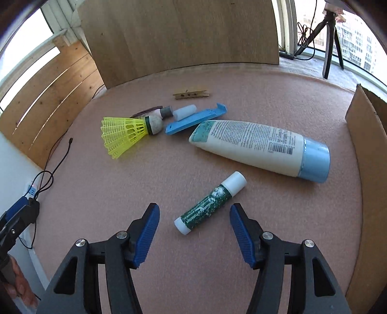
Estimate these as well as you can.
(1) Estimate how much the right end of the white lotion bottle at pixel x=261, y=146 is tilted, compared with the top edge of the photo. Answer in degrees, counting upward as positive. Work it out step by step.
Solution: Ends: right x=330, y=167; left x=190, y=130
Result: -15
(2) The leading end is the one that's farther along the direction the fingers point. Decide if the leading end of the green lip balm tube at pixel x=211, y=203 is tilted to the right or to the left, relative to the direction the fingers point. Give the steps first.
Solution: Ends: right x=243, y=175; left x=178, y=230
Axis, left to right (right, down, forward): [0.77, -0.61, 0.18]
Fingers: [0.00, -0.19, 0.98]
Result: Right.
